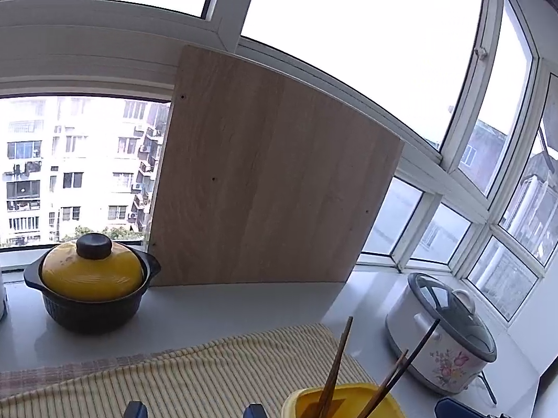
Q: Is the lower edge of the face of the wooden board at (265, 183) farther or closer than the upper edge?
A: Farther
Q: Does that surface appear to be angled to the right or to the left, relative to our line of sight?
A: To the right
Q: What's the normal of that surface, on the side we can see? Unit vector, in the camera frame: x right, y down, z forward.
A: x=0.56, y=0.38, z=-0.73
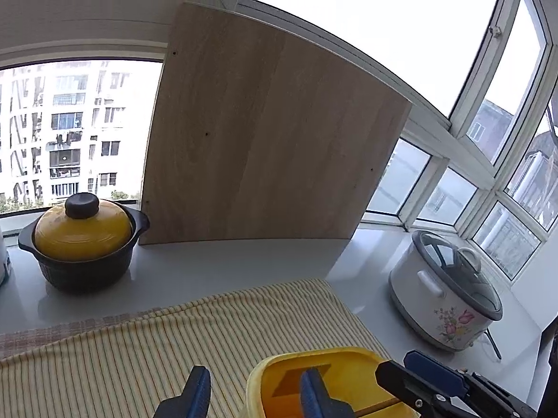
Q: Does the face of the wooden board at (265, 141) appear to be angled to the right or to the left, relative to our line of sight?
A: To the right
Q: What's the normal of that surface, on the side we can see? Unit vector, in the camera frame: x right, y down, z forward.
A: x=0.51, y=0.47, z=-0.72
